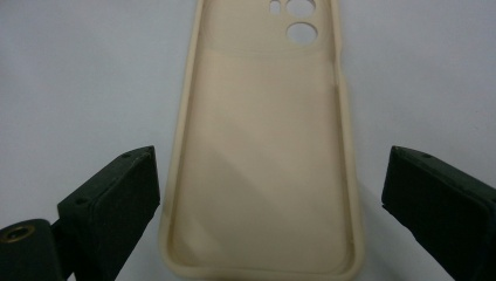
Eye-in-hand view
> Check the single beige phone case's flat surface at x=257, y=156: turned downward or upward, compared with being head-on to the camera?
Upward
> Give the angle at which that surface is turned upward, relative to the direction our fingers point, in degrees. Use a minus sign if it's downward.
39
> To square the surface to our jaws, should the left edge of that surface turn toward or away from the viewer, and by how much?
Turn it 2 degrees toward the viewer
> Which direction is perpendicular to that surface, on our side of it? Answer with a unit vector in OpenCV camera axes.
[-0.02, -0.36, -0.93]
